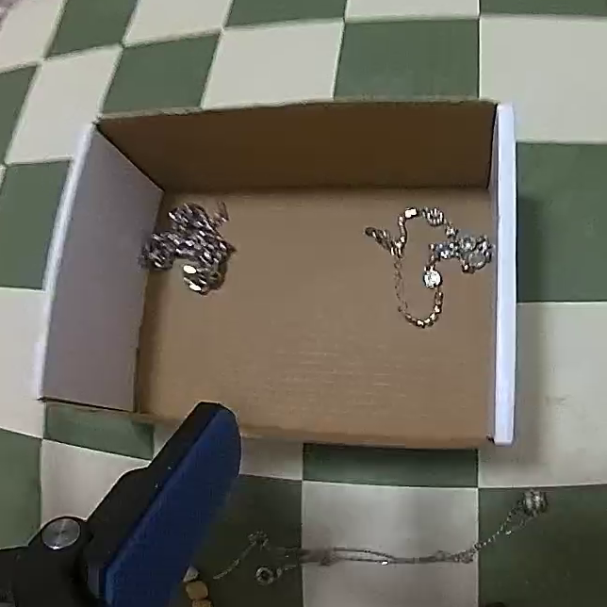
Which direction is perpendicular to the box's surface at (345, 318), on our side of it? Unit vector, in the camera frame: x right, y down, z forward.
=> (-0.28, -0.21, -0.94)
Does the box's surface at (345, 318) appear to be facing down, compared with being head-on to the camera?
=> no
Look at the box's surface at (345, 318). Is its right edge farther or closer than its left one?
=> closer
